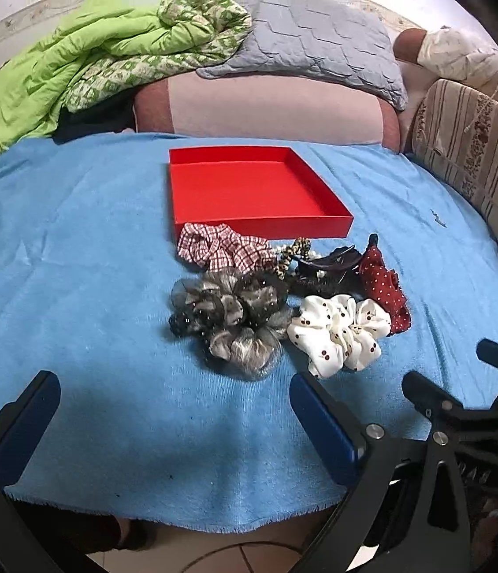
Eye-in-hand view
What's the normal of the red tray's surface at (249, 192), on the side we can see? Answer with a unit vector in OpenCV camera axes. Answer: [0.13, -0.64, -0.76]
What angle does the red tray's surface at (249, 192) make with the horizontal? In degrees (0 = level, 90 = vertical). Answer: 1 deg
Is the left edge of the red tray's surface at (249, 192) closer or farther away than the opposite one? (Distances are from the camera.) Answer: Closer
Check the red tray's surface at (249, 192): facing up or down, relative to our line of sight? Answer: Up
